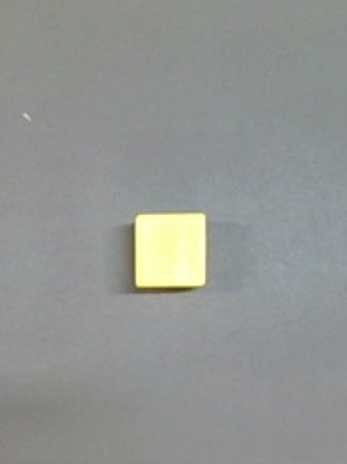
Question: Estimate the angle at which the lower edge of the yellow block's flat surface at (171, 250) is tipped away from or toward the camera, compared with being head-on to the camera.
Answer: Toward the camera by 4°.

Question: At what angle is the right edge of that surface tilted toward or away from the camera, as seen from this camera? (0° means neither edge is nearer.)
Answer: Away from the camera by 3°.

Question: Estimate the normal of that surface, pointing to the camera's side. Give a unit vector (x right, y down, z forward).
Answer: (0.06, -0.10, -0.99)

